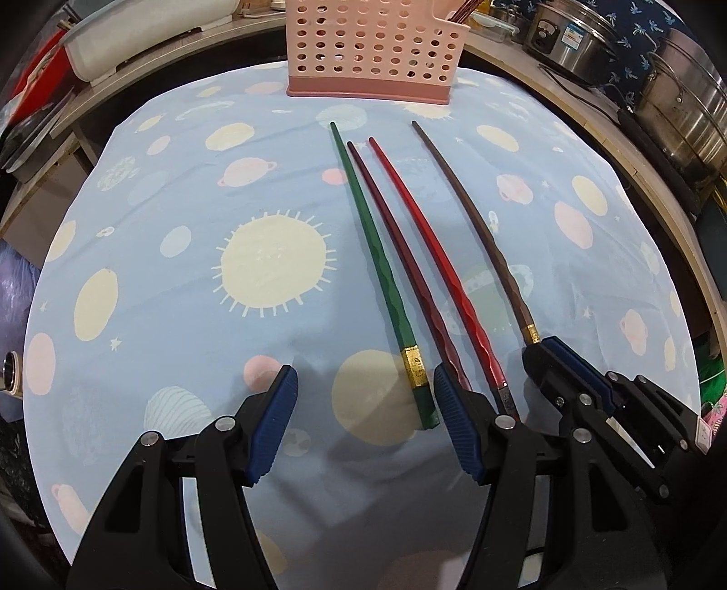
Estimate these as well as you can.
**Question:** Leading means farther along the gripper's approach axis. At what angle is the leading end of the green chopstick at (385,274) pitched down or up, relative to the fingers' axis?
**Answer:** 50° up

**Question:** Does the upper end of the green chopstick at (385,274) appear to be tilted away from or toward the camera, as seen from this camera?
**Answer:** away

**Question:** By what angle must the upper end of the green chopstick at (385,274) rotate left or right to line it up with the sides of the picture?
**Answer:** turn it 18° right

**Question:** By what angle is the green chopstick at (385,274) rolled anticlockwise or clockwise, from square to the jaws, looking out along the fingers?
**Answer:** 18° anticlockwise

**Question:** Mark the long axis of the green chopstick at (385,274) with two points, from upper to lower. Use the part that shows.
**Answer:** (332,122) and (432,428)

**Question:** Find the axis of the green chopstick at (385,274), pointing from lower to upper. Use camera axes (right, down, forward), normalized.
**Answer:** [-0.24, -0.88, 0.41]

